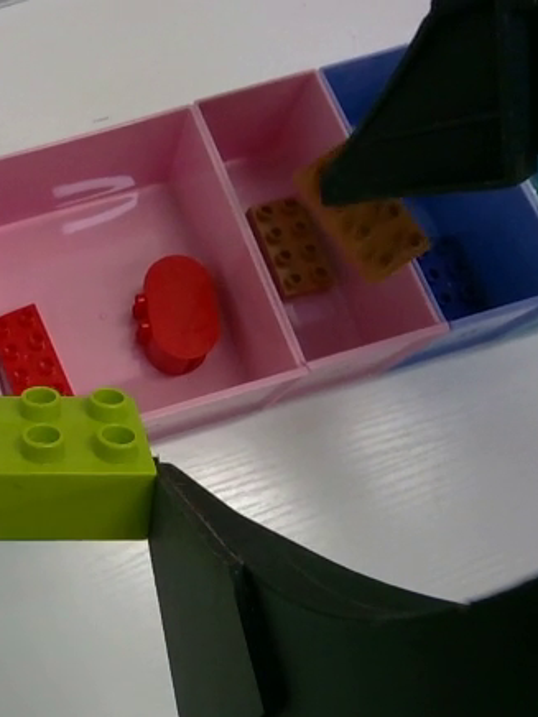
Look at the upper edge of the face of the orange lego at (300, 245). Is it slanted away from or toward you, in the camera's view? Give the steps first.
Normal (right, down, forward): x=0.26, y=-0.31, z=-0.91
Result: away
